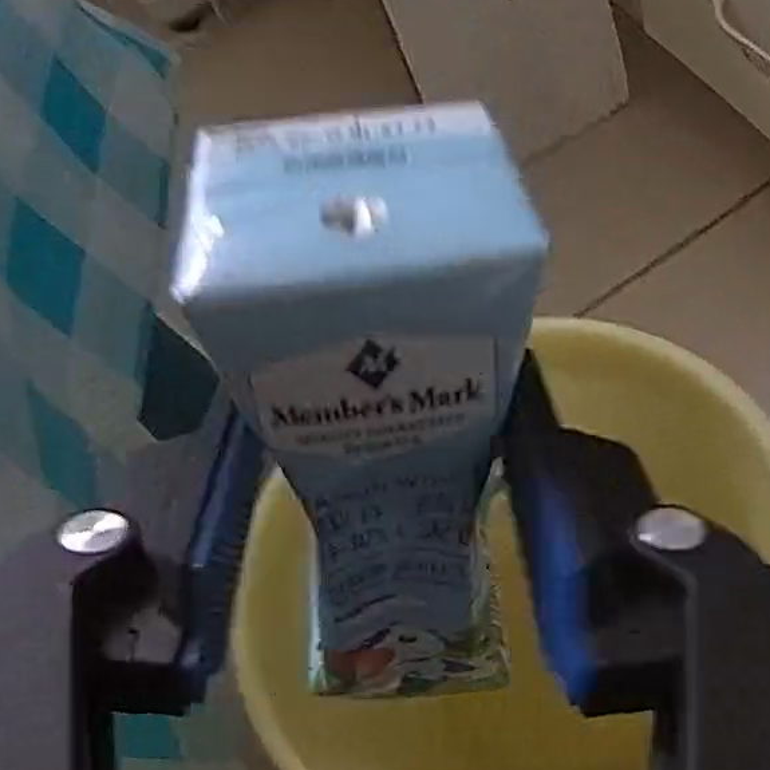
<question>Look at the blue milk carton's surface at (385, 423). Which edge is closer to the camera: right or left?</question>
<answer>left</answer>
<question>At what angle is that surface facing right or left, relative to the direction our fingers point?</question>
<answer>right by 7 degrees</answer>
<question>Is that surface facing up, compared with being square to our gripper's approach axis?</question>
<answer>no</answer>
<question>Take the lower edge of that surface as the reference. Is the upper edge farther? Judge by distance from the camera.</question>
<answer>no</answer>
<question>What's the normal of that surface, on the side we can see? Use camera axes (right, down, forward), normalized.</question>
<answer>[0.11, 0.75, -0.66]</answer>
